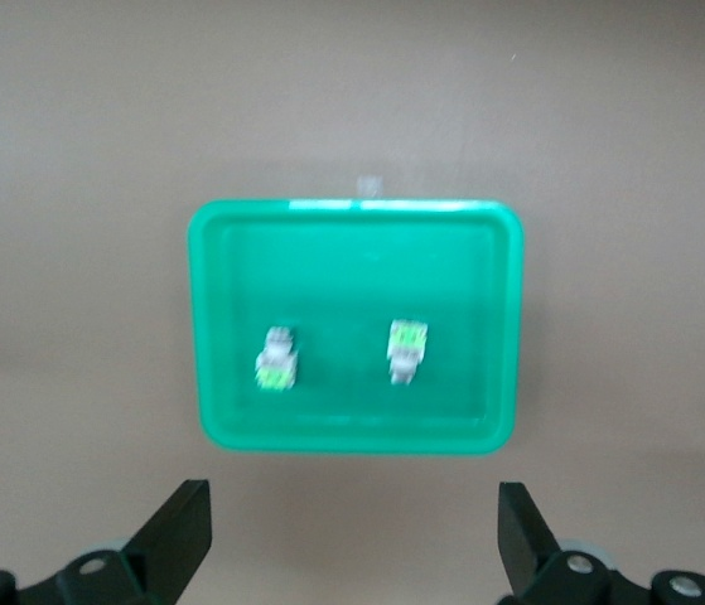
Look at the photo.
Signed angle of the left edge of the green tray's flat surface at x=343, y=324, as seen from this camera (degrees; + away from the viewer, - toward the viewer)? 7
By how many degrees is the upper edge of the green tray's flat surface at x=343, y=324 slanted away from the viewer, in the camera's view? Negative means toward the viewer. -13
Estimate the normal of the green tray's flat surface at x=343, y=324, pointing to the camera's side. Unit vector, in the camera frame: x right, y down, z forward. [-0.10, 0.17, -0.98]
